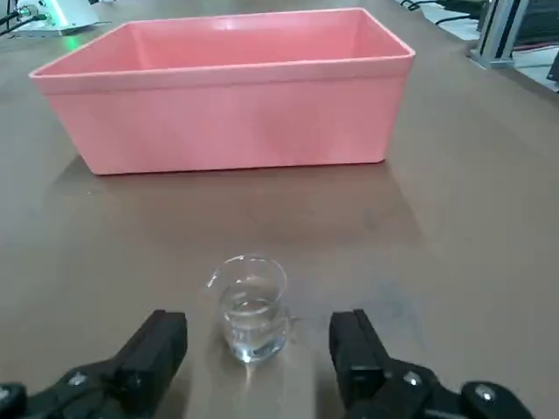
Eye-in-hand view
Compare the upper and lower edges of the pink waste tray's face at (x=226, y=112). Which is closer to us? The upper edge
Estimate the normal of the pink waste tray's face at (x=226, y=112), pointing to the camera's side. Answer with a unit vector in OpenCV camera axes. x=0.00, y=0.70, z=-0.72
